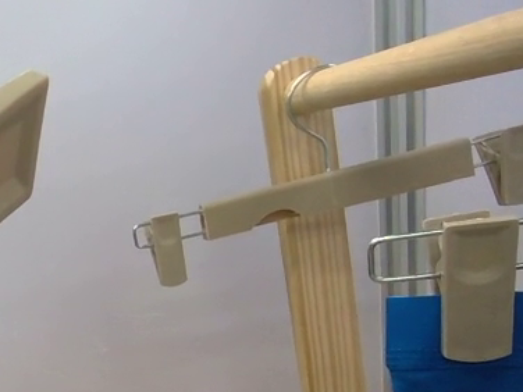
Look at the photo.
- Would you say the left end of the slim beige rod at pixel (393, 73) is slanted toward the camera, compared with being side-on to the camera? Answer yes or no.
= no
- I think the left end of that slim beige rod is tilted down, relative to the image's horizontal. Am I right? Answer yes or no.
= yes
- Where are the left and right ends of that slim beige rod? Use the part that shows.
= (291, 99) and (522, 38)
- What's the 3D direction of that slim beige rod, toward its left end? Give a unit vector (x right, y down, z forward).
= [-0.47, -0.03, 0.88]
